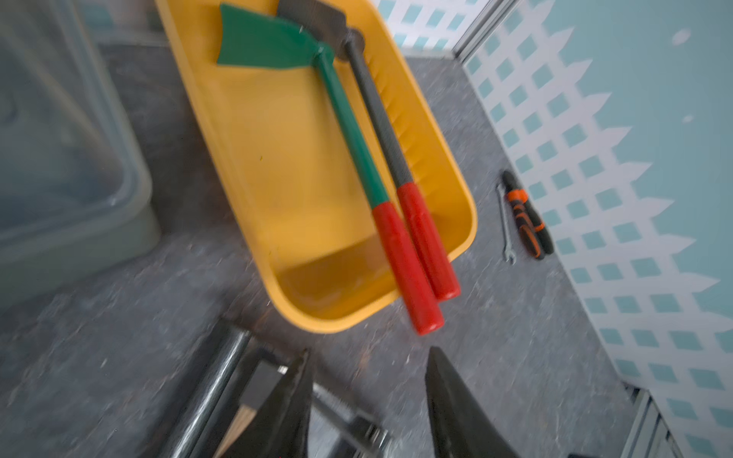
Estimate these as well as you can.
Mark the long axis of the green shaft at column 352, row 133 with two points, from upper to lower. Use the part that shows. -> column 318, row 48 and column 380, row 205
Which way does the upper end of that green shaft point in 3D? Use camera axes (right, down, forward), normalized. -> x=-0.33, y=-0.86, z=0.38
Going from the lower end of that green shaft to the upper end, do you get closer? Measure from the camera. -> No.
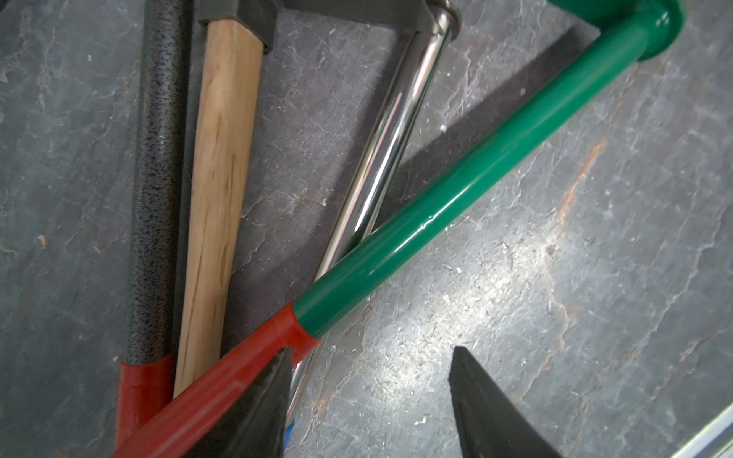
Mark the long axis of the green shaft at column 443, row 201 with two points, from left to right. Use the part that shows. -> column 300, row 324 and column 665, row 9
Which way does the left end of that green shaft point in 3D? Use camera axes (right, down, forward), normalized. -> x=-0.78, y=0.62, z=-0.03
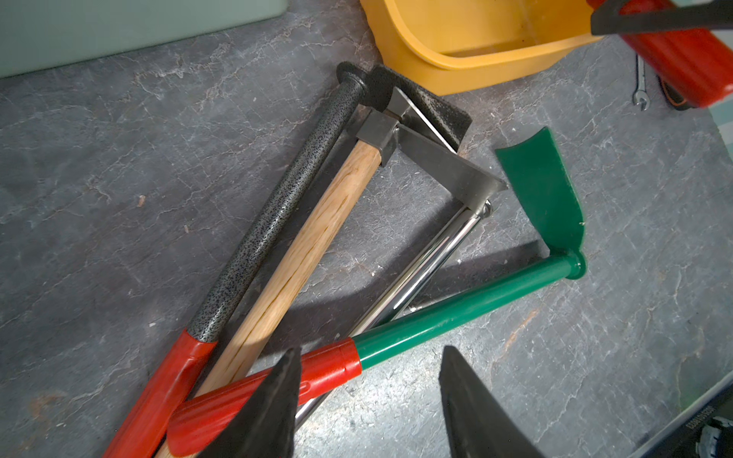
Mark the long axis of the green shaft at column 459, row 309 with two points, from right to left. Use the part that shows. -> column 577, row 257 and column 358, row 355
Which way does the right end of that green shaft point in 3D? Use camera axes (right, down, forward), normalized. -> x=0.92, y=-0.24, z=0.32
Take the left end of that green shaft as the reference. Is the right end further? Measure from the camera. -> Yes.
